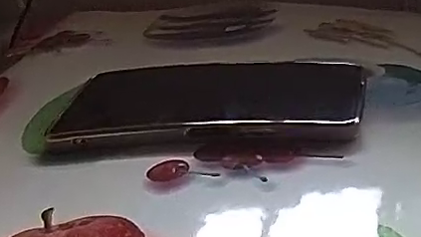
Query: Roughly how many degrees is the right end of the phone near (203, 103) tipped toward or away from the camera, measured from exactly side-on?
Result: 15° toward the camera
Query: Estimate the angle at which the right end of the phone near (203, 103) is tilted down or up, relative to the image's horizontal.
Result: 3° up
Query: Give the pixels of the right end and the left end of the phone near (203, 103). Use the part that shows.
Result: (364, 102) and (44, 120)
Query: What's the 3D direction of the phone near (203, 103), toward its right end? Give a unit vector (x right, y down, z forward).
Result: [0.97, 0.00, -0.23]
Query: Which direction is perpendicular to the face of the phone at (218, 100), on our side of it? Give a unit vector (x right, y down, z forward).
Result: [-0.11, -0.87, -0.49]
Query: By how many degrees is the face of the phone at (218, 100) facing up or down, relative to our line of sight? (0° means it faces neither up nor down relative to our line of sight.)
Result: 62° up
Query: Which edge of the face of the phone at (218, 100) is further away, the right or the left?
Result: the left edge
